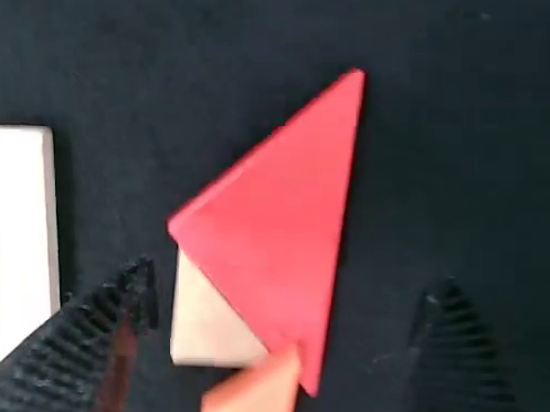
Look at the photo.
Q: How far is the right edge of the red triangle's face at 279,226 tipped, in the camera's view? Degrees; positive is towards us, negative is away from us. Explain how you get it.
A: Normal (right, down, forward): x=0.14, y=0.23, z=-0.96
Result: -9
